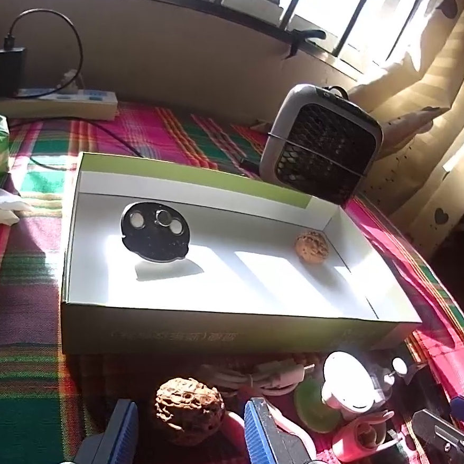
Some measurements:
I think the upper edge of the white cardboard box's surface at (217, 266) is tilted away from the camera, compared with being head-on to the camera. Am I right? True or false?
true

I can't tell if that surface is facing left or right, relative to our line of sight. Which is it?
right

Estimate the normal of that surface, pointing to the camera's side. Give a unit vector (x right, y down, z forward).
x=0.38, y=-0.77, z=-0.51

